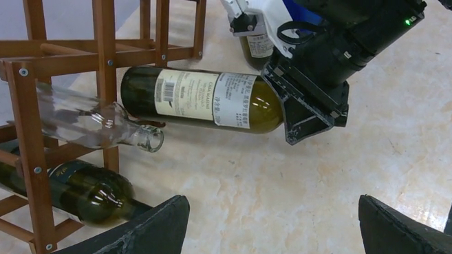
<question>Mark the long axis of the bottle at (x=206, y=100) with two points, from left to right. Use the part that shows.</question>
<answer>(x=120, y=91) and (x=284, y=109)</answer>
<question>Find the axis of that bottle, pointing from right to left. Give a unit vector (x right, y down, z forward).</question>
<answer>[-0.92, -0.11, 0.36]</answer>
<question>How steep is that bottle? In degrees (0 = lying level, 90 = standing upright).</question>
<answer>1°</answer>
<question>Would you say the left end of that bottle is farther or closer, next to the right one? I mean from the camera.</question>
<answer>Farther</answer>
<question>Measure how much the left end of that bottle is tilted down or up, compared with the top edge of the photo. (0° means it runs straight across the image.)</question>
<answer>Up by 6°</answer>
